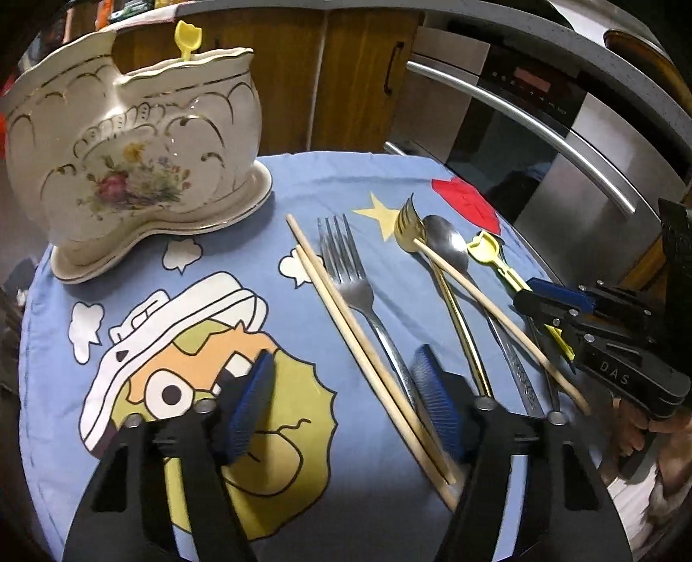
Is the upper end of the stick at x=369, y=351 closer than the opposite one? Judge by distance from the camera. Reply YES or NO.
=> NO
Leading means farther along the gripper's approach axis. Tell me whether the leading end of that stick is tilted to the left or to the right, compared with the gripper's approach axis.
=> Left
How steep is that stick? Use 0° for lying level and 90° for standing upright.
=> 1°
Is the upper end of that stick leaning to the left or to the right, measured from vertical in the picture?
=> Left
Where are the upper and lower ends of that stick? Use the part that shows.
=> x=287, y=215 and x=453, y=482
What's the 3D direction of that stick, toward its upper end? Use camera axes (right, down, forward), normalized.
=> [-0.48, -0.74, 0.48]
